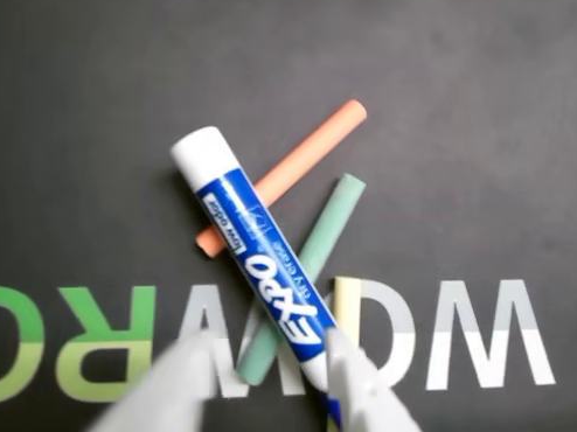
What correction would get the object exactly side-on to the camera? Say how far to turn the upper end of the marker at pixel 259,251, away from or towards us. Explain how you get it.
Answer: Ends: upper 188,134; lower 338,380
Axis, lower to upper (right, down, forward): [-0.54, -0.84, 0.00]
Result: Turn it 2° away from us.
